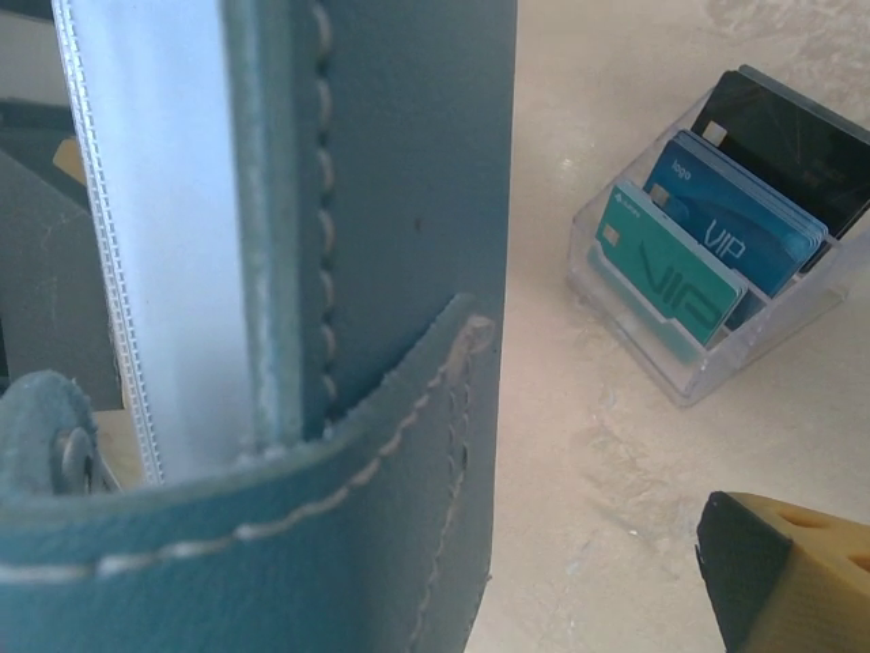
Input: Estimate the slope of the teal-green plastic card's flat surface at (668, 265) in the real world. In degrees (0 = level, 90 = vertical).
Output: 55 degrees
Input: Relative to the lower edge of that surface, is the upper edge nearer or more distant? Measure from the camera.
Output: Nearer
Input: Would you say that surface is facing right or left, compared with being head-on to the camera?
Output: Left
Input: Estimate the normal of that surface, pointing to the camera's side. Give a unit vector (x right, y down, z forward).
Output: x=-0.89, y=0.27, z=-0.37
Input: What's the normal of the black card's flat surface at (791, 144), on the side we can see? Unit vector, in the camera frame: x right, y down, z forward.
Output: x=-0.86, y=0.13, z=-0.50
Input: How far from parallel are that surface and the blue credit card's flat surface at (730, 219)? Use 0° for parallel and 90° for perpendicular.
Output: 3 degrees
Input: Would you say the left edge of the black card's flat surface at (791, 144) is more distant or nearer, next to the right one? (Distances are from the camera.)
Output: More distant
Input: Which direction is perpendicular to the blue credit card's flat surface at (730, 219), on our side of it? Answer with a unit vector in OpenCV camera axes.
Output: x=-0.87, y=0.17, z=-0.47
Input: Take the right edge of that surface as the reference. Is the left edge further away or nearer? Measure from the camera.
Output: Further away
